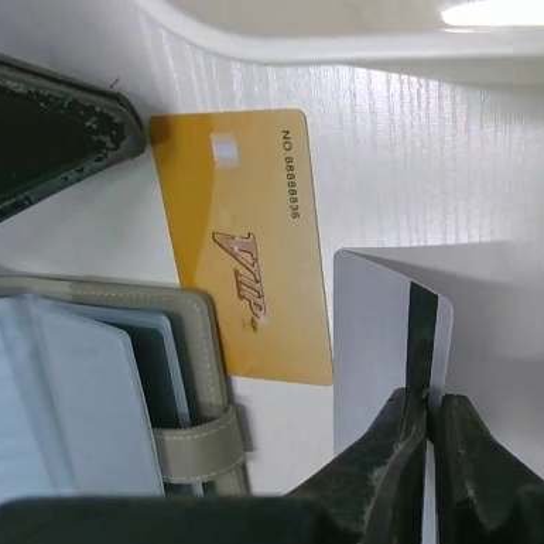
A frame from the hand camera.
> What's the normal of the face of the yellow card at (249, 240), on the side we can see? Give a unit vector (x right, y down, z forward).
x=-0.53, y=0.25, z=-0.81
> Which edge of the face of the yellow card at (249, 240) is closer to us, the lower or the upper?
upper
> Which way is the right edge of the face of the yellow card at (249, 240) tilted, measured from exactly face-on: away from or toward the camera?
toward
